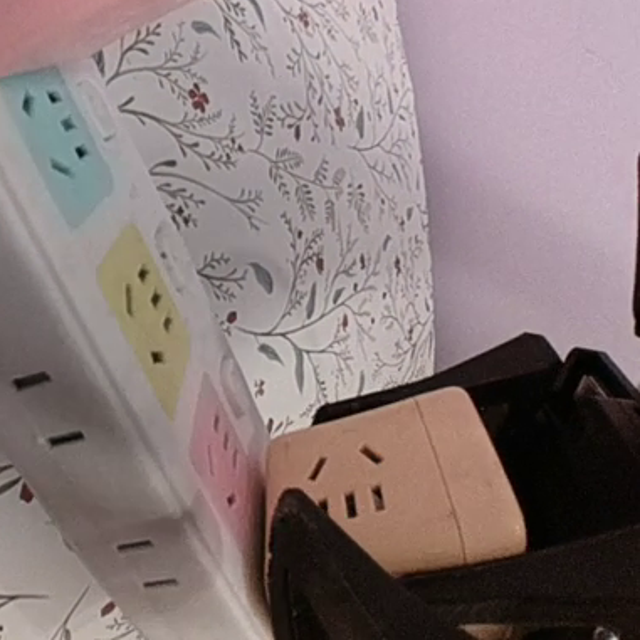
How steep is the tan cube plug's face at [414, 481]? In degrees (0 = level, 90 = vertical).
88°.
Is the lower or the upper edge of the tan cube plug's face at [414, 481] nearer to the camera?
Lower.
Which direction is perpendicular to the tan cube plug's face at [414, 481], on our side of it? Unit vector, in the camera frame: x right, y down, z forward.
x=-0.19, y=-0.84, z=-0.52
